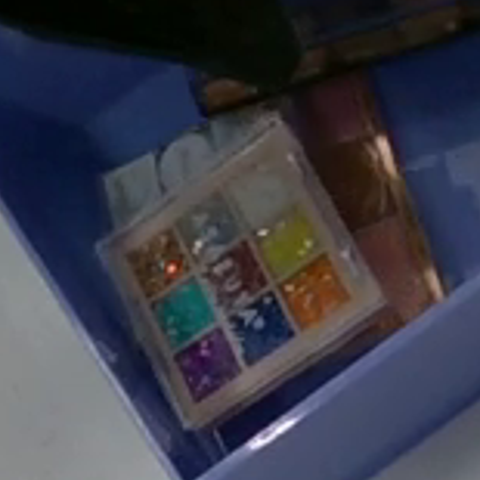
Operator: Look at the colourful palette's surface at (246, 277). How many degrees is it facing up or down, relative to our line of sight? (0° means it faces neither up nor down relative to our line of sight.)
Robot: 26 degrees up
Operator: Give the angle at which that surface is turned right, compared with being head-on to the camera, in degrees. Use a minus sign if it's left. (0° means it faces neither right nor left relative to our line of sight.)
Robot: -29
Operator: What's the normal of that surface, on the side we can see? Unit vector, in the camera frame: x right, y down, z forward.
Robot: x=-0.44, y=-0.42, z=-0.79
